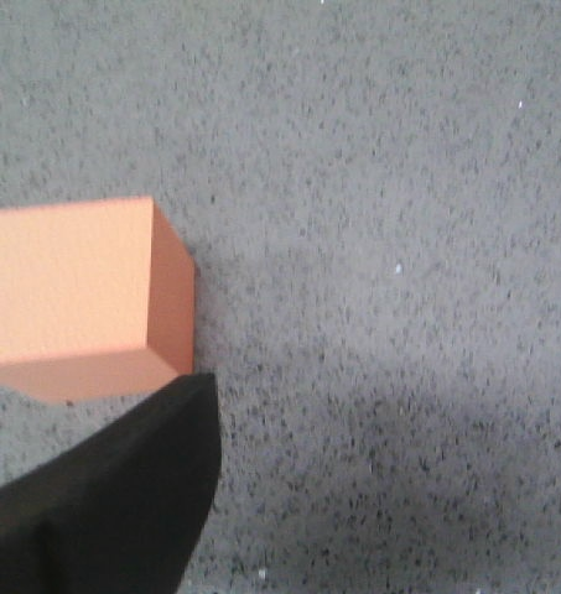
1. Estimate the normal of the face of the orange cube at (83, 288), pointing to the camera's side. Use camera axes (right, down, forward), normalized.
[-0.12, -0.40, -0.91]
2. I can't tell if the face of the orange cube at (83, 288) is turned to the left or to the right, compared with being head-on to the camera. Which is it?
to the left
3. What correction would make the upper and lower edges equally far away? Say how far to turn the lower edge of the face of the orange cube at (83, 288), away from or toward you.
turn it away from me by 26°
